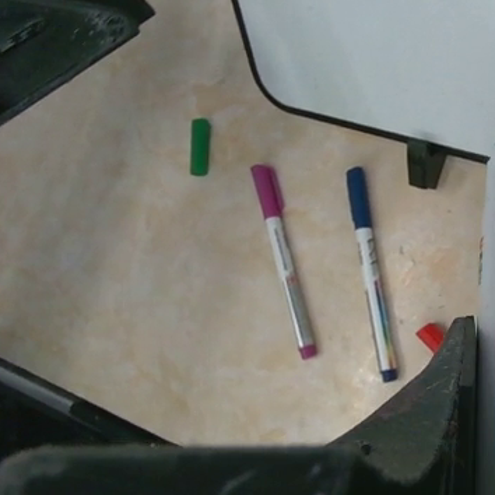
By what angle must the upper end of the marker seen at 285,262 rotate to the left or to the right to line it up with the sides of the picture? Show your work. Ends: upper 260,164; lower 310,358
Result: Turn it right by 14°.
